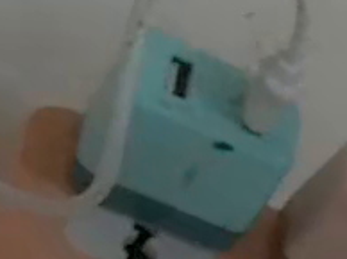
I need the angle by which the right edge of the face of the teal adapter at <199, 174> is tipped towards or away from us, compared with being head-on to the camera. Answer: Towards by 7 deg
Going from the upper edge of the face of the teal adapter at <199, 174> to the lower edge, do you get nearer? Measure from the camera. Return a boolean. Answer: False
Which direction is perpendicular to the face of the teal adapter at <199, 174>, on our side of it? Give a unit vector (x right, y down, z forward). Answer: x=-0.10, y=0.69, z=-0.71
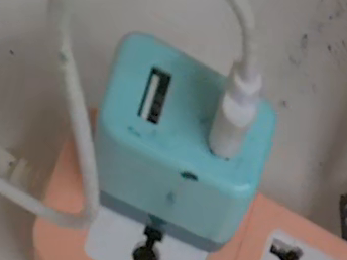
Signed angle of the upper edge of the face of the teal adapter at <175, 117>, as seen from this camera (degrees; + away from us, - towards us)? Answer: 23
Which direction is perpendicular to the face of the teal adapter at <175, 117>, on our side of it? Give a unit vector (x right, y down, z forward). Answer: x=0.10, y=-0.38, z=-0.92
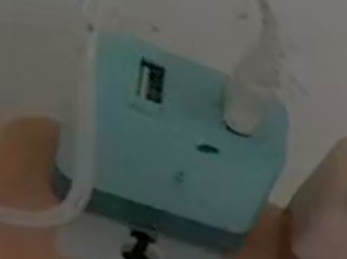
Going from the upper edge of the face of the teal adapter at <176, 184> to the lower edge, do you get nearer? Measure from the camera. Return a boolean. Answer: False
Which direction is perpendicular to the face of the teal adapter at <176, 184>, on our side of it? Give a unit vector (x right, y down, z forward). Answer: x=-0.08, y=0.73, z=-0.68
